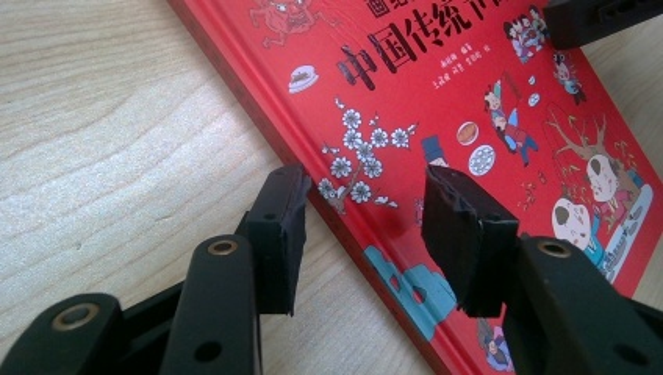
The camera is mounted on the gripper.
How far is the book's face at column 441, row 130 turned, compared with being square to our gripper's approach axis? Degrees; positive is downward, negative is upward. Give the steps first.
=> Normal (right, down, forward): [0.39, -0.18, -0.90]
Fingers: [0.00, -0.30, 0.95]
Result: -29
